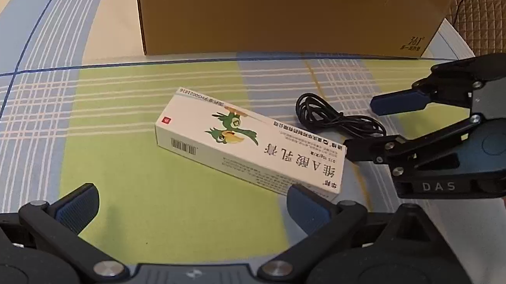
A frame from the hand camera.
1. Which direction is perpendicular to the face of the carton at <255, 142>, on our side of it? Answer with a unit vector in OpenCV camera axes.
(0.18, -0.54, -0.82)
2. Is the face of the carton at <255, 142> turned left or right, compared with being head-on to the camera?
Right
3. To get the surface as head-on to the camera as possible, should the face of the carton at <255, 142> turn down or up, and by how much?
Turn it down by 33 degrees
